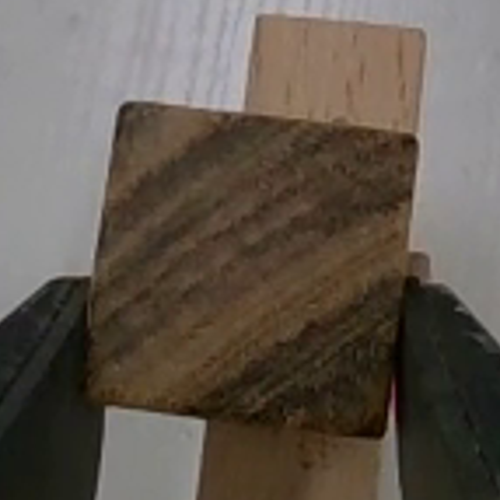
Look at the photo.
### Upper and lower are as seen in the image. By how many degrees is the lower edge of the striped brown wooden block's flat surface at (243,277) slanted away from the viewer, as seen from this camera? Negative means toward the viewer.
-6

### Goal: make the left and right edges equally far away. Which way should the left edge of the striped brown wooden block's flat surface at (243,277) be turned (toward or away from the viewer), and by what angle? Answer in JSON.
{"turn": "toward", "degrees": 5}

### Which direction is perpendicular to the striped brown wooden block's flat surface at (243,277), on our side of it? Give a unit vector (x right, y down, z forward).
[-0.09, -0.12, -0.99]

